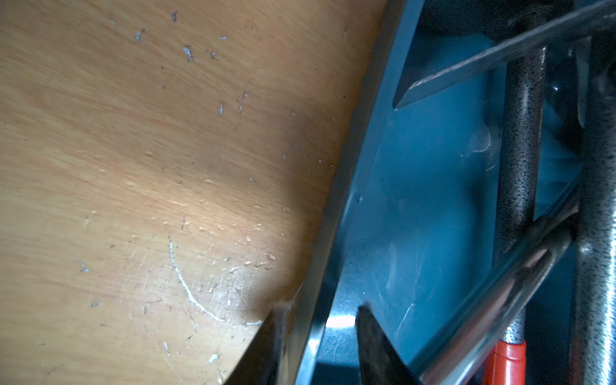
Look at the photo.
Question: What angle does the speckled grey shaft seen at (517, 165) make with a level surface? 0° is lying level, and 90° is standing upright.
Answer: 4°.

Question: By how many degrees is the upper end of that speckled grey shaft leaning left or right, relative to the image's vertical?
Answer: Right by 6°.

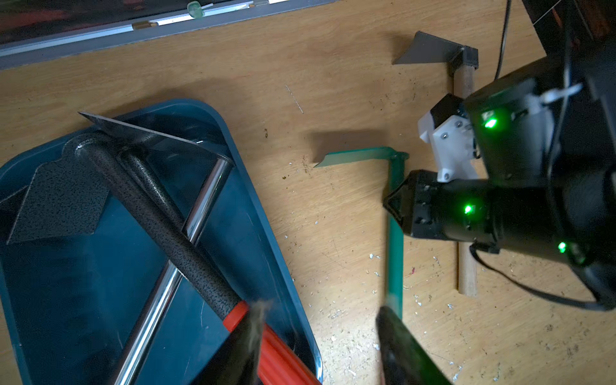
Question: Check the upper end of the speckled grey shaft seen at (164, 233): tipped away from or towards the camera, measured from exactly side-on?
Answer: Away.

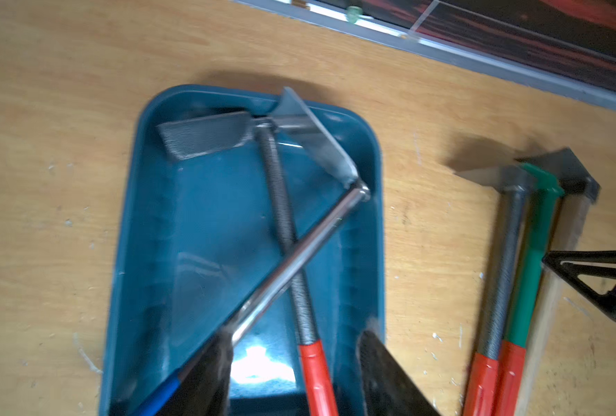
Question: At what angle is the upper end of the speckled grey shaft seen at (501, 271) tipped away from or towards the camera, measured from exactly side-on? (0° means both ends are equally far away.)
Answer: Away by 4°.

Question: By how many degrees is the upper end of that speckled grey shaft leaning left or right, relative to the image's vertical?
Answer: Right by 8°.

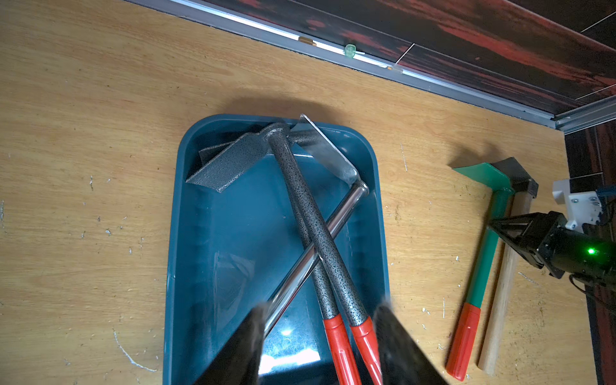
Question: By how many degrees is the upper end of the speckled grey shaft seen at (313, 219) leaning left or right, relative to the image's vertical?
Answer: Left by 25°.

